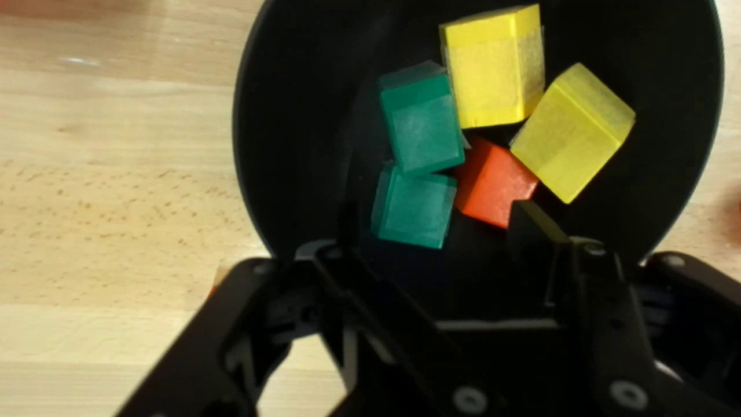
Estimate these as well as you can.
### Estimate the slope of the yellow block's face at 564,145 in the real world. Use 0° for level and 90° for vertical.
33°

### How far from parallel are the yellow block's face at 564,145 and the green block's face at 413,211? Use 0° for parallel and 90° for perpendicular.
35°

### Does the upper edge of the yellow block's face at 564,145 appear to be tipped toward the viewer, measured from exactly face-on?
yes

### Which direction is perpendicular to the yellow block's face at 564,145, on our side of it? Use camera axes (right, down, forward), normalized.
(-0.49, 0.41, -0.77)

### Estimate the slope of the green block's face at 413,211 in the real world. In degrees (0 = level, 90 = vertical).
4°

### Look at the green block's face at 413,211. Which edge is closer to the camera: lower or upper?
upper

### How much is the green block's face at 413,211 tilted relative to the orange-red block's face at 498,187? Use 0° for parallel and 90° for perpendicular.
2°

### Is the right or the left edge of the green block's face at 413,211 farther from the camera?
right

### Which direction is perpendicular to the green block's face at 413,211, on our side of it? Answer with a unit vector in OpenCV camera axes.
(0.08, 0.33, -0.94)

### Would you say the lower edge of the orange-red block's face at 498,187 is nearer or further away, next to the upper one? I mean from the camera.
further away

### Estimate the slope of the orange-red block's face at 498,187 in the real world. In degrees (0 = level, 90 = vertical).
3°

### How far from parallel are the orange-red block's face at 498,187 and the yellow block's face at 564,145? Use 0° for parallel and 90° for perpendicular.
33°

